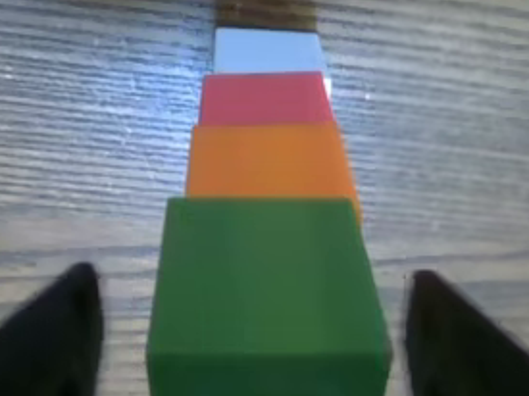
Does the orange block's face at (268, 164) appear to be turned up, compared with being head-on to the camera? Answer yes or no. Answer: Yes.
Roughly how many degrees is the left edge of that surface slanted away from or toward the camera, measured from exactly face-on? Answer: 1 deg toward the camera.
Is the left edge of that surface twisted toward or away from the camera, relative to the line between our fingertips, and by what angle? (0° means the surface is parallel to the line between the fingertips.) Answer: 2 deg toward the camera.
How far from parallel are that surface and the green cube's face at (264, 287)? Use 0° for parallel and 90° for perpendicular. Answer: 1 deg.
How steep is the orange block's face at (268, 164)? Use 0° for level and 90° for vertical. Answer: 90 deg.
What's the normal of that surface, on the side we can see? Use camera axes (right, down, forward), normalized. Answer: [0.01, -0.81, -0.59]
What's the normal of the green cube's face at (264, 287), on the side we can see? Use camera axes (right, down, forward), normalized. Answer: [0.03, -0.81, -0.59]
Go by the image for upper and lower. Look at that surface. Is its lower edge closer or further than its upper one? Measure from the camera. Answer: Closer.
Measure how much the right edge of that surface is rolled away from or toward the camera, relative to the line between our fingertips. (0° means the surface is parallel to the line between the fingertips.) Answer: 3 deg away from the camera.
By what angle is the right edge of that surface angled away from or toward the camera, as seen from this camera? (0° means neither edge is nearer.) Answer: 3 deg away from the camera.
